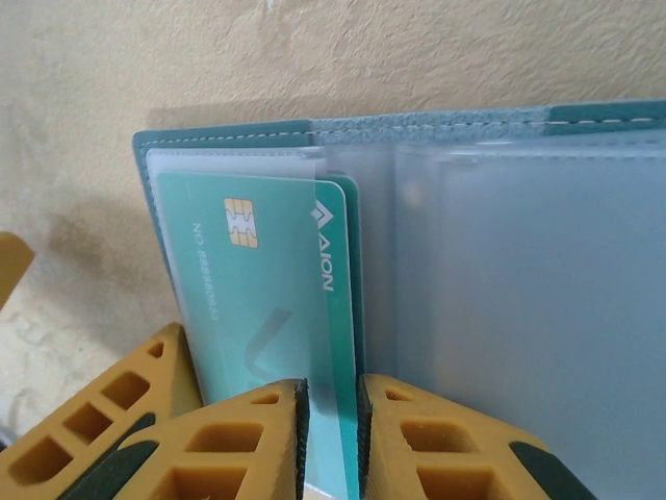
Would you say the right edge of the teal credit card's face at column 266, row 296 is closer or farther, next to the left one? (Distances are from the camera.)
closer

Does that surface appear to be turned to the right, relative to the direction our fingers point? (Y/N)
N

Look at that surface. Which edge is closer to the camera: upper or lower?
the upper edge

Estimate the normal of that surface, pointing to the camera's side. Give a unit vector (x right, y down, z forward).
[-0.49, 0.36, -0.79]

